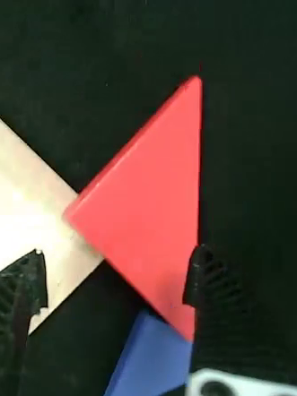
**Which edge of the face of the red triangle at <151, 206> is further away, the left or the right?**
The right edge.

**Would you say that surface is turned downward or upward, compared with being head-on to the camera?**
Downward.

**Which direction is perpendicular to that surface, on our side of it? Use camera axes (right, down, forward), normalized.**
(0.43, 0.14, -0.89)

